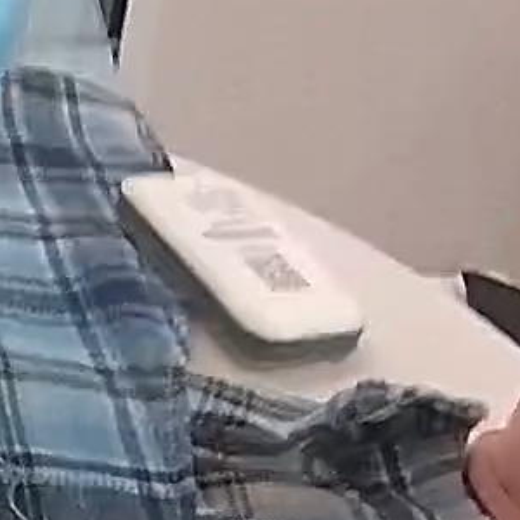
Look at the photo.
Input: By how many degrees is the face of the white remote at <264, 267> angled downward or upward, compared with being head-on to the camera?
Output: up by 57°
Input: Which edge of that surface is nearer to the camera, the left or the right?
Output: left
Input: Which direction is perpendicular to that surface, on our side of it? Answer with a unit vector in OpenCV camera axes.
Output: x=0.29, y=-0.81, z=-0.51
